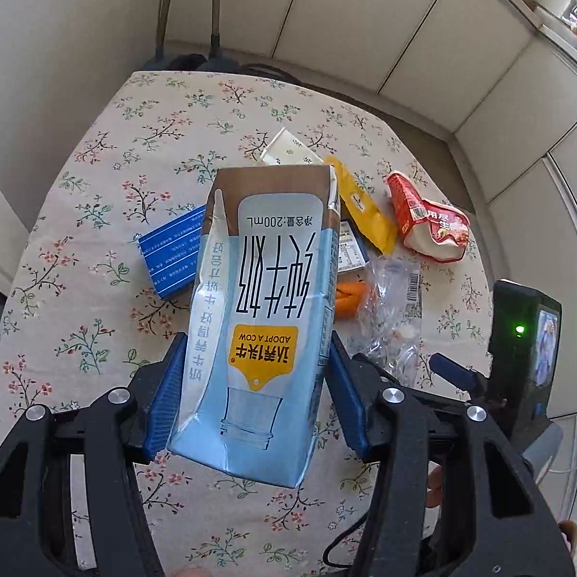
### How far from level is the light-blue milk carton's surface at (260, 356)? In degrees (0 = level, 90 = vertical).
35 deg

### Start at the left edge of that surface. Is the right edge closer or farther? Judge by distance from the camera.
Closer

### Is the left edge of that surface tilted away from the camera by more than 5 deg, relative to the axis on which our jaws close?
Yes

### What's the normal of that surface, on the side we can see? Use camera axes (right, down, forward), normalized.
[-0.27, -0.24, -0.93]

